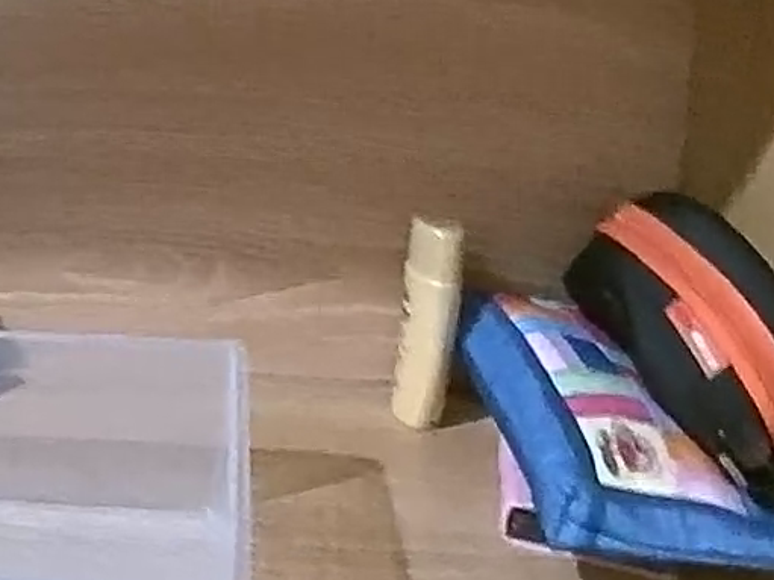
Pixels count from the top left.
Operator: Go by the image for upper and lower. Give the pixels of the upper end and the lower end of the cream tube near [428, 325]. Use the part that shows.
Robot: [437, 218] and [415, 431]
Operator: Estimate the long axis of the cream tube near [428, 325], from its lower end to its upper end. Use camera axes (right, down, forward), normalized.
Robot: x=0.10, y=-0.95, z=-0.31
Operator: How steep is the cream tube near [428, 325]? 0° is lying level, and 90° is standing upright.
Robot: 89°
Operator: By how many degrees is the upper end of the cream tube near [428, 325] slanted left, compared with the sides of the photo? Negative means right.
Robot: -6
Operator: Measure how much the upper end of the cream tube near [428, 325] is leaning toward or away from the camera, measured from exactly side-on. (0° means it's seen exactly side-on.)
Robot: toward by 20°
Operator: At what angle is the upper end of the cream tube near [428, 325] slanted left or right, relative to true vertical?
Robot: left by 1°
